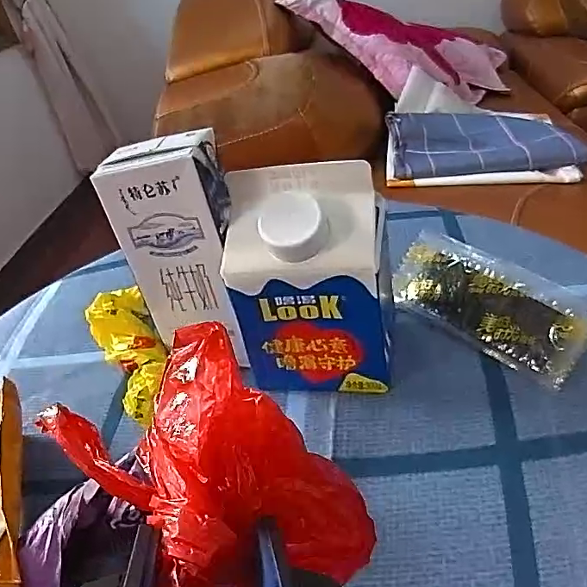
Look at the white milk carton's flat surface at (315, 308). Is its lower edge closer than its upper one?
nope
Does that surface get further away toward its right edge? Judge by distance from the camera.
nope
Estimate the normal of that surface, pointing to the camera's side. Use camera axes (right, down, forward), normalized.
(-0.19, 0.57, -0.80)
